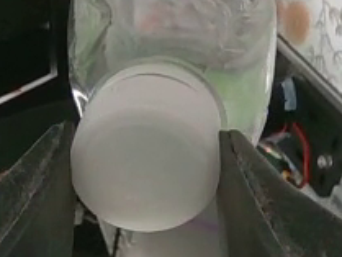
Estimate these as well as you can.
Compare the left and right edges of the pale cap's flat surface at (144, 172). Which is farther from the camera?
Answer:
left
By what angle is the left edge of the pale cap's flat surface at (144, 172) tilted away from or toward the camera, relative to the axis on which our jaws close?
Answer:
8 degrees away
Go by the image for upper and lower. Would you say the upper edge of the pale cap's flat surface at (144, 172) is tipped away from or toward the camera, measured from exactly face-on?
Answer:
toward
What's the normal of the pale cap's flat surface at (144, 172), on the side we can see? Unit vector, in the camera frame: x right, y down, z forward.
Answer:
(-0.12, 0.50, -0.86)
